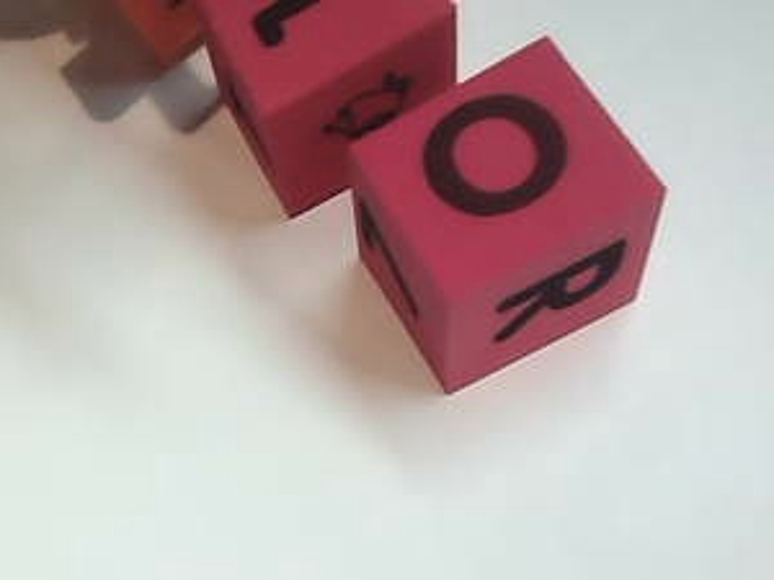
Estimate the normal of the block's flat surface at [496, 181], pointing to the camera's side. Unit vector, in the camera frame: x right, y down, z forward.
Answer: (-0.06, -0.47, -0.88)
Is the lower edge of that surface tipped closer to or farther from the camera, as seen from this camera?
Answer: closer
